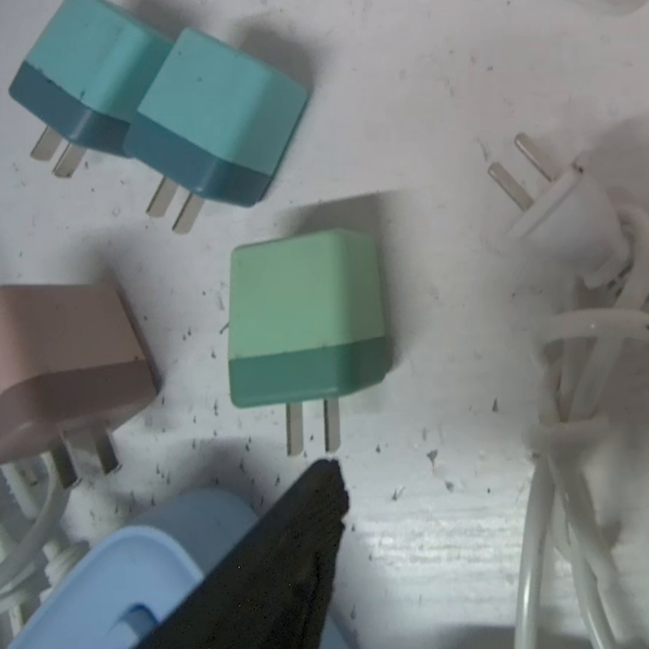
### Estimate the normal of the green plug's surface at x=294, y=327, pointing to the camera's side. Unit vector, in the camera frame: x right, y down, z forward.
[-0.53, 0.03, -0.85]

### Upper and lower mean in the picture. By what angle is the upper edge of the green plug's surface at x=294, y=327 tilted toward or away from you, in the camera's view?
2 degrees toward me

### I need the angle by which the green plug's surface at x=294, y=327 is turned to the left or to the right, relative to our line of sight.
35 degrees to the left

